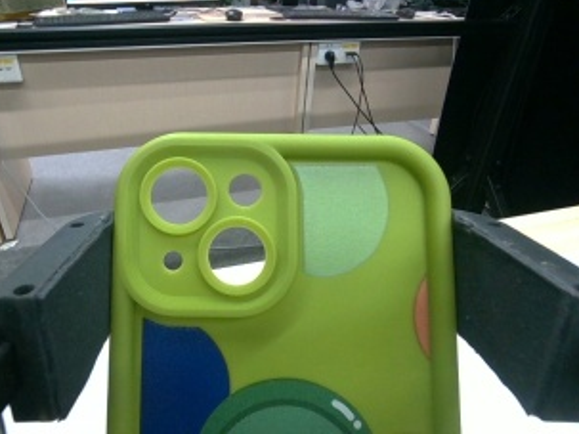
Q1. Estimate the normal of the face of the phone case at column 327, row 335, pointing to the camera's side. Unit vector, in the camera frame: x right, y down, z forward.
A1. [0.12, -0.04, -0.99]

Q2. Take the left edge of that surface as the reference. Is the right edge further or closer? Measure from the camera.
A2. Further

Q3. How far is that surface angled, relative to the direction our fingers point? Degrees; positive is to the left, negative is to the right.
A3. -1

